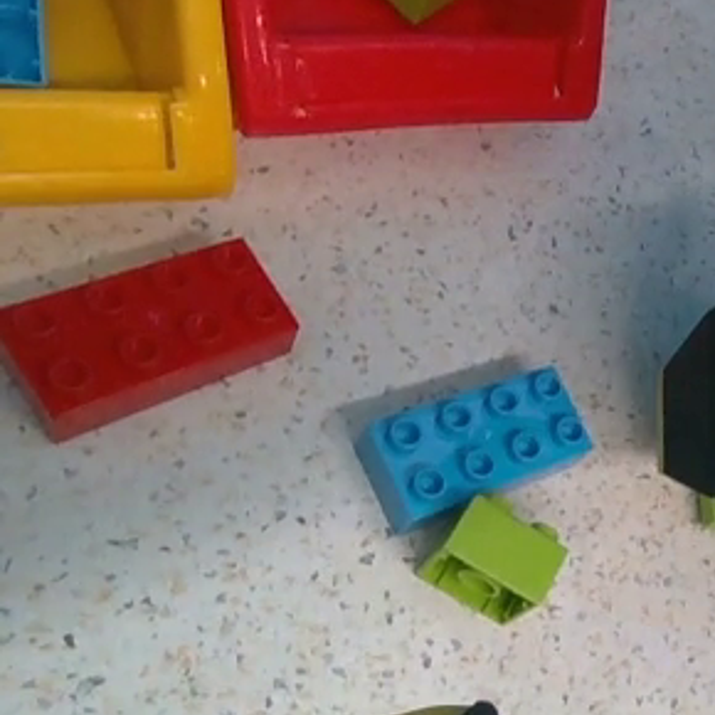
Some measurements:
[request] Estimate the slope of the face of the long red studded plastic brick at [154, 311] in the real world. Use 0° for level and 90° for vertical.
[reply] 1°
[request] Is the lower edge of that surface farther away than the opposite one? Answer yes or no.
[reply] no
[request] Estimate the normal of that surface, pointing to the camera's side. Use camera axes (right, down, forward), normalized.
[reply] x=0.19, y=-0.38, z=-0.90
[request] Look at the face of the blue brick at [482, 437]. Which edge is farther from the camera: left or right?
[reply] right
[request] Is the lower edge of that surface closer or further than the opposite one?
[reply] closer
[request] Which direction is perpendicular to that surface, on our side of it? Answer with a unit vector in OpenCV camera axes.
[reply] x=0.16, y=-0.43, z=-0.89
